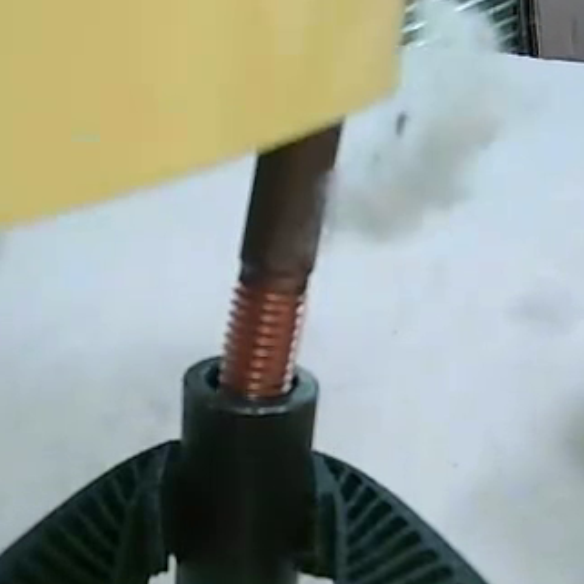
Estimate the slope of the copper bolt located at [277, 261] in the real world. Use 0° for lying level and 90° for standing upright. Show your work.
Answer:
Ends: upper [304, 118]; lower [250, 399]
Axis, lower to upper (right, down, forward): x=0.19, y=-0.93, z=-0.31
Up: x=-0.11, y=-0.86, z=-0.51
Result: 69°.
